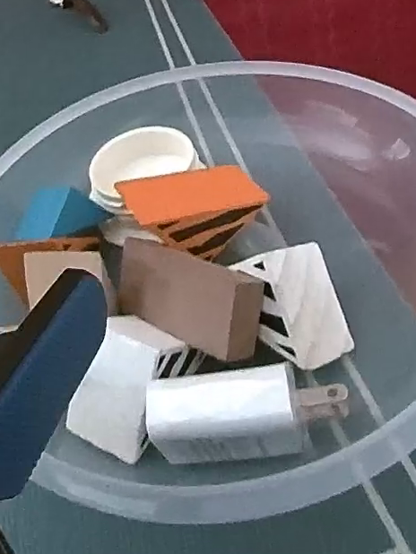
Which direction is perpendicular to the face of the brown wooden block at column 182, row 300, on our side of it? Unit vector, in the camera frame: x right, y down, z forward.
x=-0.69, y=0.03, z=-0.72
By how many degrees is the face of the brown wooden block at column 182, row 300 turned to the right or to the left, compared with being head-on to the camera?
left by 46°
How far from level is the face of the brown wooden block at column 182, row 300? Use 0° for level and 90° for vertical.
50°
